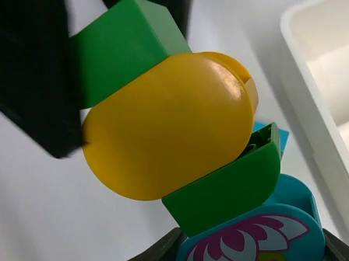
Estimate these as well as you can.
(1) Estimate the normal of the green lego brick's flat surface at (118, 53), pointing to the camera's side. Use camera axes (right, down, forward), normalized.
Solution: x=-0.27, y=0.23, z=-0.94
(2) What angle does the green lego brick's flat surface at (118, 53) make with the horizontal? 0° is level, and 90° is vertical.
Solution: 24°
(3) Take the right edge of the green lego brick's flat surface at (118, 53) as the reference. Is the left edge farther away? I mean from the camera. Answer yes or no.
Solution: Yes
